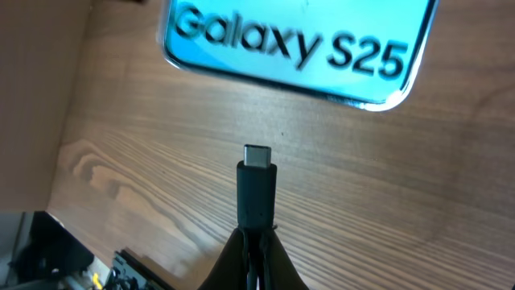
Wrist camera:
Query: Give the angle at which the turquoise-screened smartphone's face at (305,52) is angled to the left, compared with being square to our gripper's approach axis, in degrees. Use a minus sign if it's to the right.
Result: 10
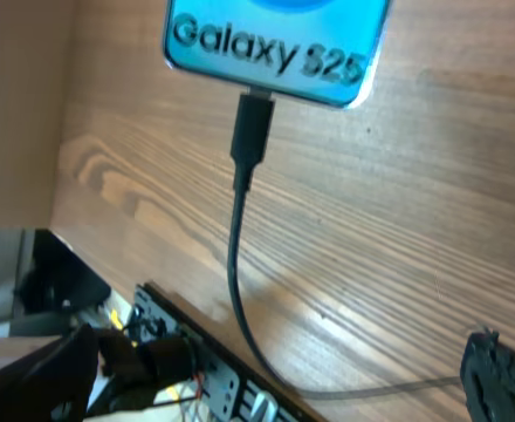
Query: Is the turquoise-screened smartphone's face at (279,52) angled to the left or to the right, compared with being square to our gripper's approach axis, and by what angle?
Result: to the left by 6 degrees
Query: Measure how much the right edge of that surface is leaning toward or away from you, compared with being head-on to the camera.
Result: toward me by 6 degrees
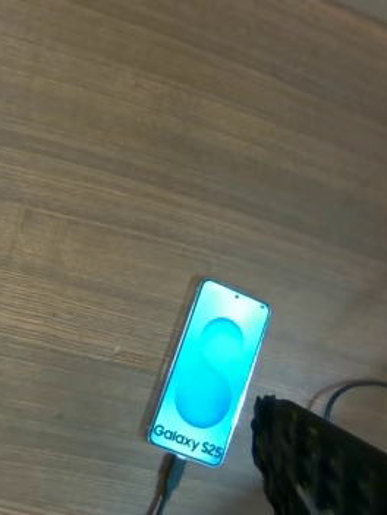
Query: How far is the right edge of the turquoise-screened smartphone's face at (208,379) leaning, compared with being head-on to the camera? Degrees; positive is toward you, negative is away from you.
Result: -29
